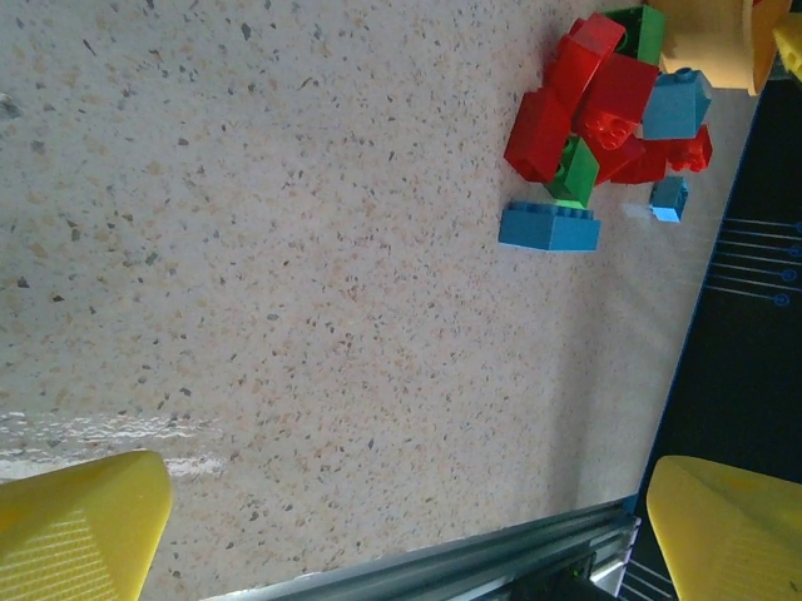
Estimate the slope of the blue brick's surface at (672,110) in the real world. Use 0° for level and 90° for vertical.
86 deg
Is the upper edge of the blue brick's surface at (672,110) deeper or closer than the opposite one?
Closer
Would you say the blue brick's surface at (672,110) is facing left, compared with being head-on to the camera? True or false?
True
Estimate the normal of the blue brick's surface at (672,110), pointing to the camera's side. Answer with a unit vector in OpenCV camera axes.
x=-0.52, y=0.72, z=-0.45
